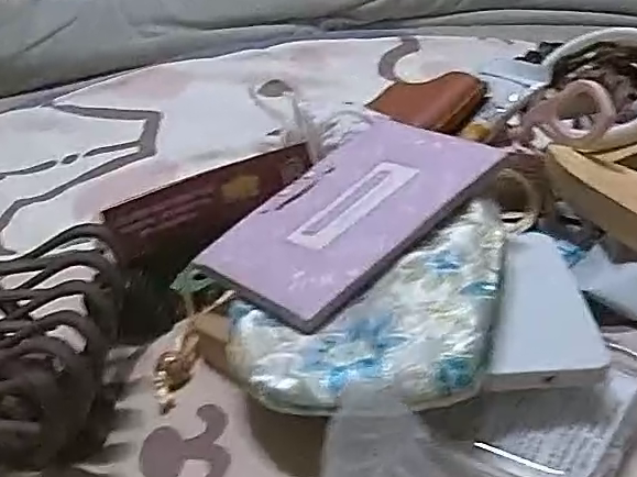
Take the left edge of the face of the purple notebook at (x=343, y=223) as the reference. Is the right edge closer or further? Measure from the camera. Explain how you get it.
Normal (right, down, forward): x=-0.31, y=-0.77, z=-0.56
Result: closer

